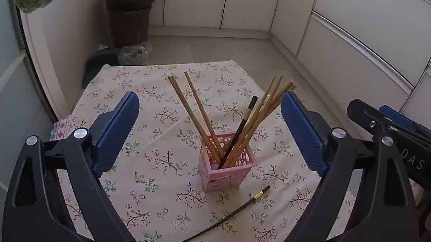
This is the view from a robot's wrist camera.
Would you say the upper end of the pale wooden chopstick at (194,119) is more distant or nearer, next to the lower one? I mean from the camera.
nearer

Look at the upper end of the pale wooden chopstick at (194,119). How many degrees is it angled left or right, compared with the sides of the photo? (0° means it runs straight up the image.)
30° left

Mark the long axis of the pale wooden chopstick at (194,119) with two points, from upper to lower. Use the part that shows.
(170,75) and (220,162)

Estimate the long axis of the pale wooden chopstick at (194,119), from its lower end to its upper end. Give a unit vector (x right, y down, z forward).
[-0.41, -0.77, -0.49]

